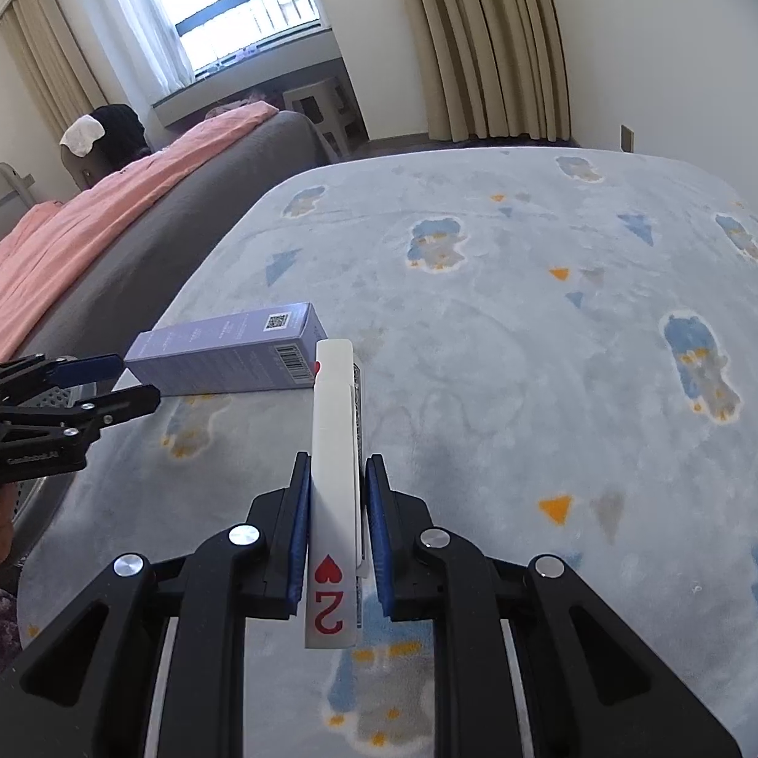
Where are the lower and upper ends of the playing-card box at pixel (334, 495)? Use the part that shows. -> (332, 649) and (336, 338)
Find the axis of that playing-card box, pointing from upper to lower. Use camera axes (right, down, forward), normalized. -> x=0.07, y=0.73, z=-0.68
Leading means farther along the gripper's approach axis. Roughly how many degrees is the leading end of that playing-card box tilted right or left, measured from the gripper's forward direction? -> 0 degrees
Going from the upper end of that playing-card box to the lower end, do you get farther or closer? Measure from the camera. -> closer
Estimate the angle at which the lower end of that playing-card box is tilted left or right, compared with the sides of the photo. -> 1 degree left
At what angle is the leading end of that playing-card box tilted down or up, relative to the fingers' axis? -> 31 degrees up
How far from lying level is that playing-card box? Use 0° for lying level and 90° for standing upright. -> 3 degrees
